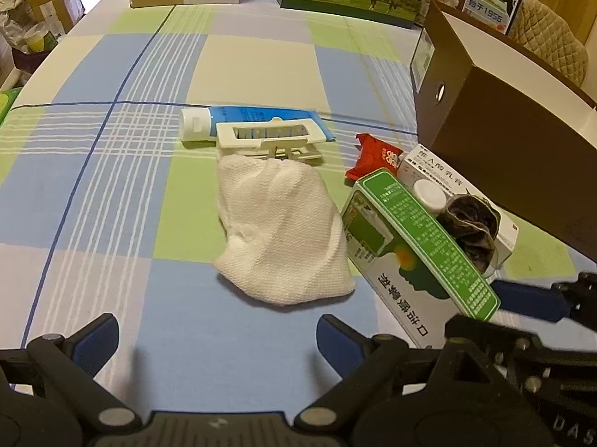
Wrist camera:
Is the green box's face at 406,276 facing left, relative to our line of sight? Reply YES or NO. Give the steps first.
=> Normal (right, down, forward): [-0.77, 0.34, -0.54]
Result: YES
